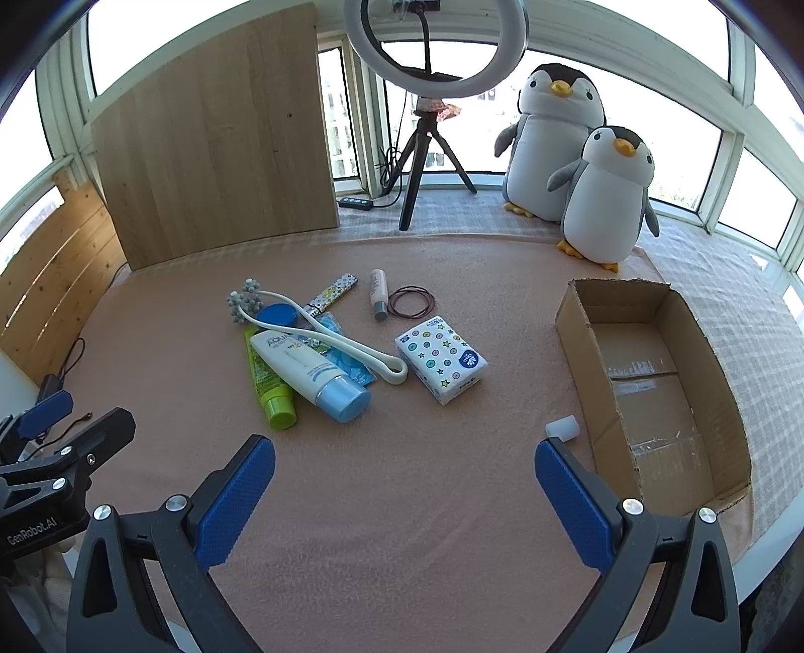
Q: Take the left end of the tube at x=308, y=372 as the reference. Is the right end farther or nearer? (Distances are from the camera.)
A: Nearer
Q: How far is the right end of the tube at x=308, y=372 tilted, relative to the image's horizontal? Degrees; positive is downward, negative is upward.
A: 37
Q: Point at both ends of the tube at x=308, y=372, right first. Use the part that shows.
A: x=363, y=412 and x=256, y=330
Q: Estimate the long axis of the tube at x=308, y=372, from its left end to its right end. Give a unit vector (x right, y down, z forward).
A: x=0.80, y=0.42, z=-0.43
